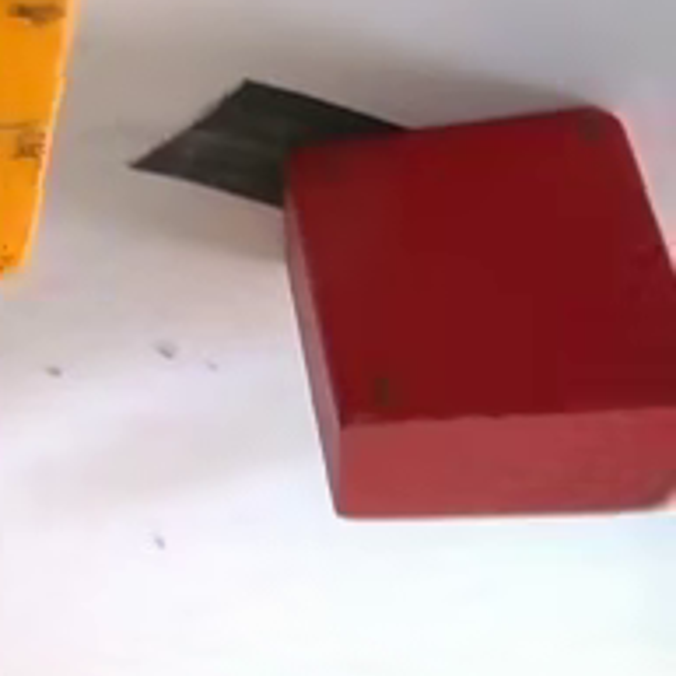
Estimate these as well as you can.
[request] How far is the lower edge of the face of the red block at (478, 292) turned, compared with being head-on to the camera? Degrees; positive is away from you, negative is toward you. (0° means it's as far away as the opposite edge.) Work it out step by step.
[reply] Normal (right, down, forward): (0.01, -0.42, -0.91)
Result: -27
